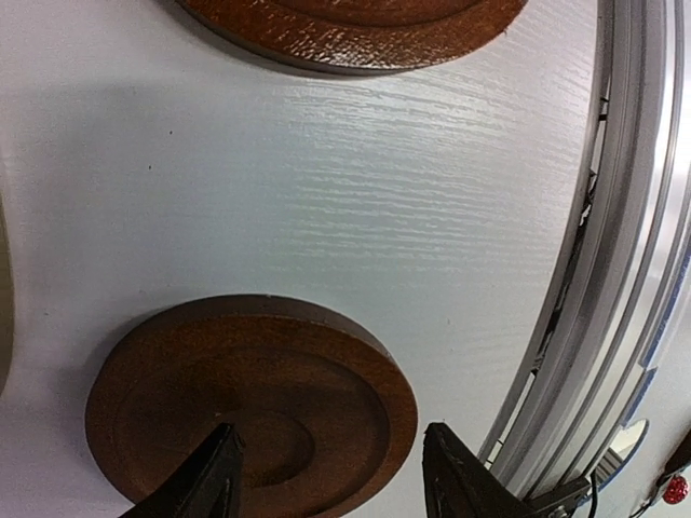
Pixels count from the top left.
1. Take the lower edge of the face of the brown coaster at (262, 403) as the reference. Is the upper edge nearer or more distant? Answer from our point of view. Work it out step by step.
Normal (right, down, forward): [0.23, 0.35, -0.91]
Result: nearer
